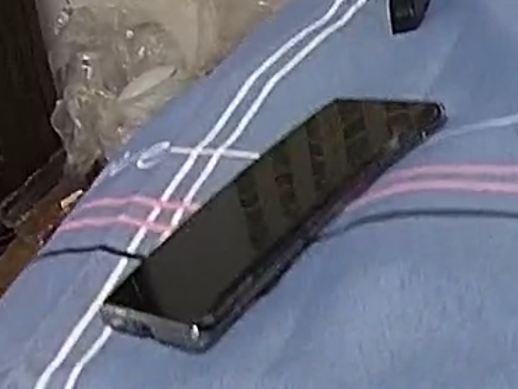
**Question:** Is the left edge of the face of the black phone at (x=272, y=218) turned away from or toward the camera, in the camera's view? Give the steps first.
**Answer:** Normal (right, down, forward): [-0.33, -0.84, -0.42]
Result: away from the camera

